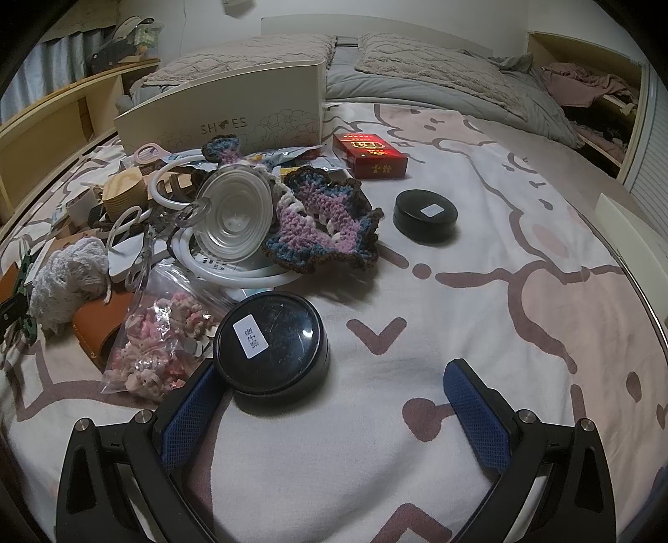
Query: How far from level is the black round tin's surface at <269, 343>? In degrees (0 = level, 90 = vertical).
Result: 11 degrees
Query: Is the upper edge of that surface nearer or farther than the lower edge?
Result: farther
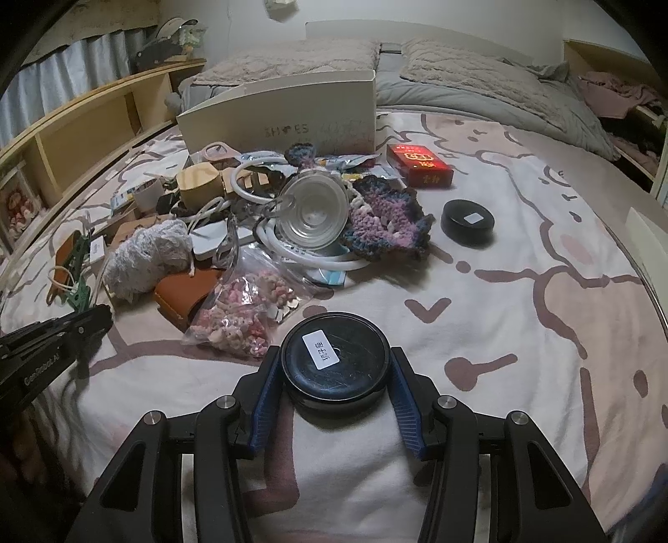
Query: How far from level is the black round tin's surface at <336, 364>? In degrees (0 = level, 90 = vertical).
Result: 3 degrees
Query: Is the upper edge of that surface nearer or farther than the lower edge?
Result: farther
